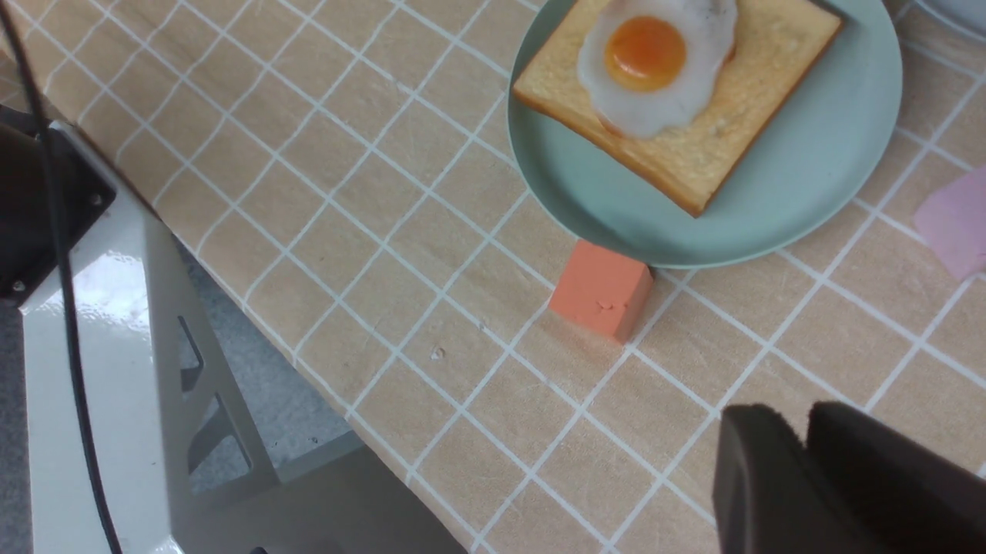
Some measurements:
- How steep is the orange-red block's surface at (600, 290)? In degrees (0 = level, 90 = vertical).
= 2 degrees.
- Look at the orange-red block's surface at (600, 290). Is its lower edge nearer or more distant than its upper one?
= Nearer.
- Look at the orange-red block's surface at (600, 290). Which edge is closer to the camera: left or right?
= Right.
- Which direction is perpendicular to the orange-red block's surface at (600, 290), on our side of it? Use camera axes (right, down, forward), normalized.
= [-0.31, -0.20, -0.93]
